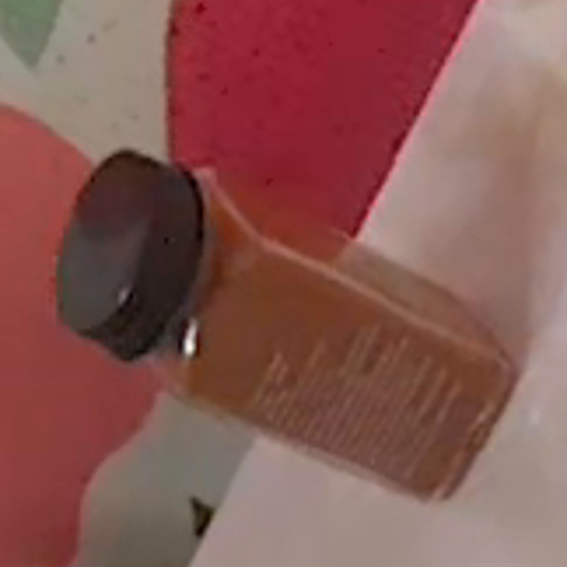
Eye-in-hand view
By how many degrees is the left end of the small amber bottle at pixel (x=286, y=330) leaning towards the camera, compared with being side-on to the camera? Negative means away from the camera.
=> 30
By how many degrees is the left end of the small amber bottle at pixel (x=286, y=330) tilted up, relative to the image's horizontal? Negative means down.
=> 26
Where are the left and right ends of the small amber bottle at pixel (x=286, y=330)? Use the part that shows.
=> (x=68, y=222) and (x=493, y=433)
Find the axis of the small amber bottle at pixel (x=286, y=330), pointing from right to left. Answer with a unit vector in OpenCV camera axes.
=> [-0.80, -0.36, -0.49]
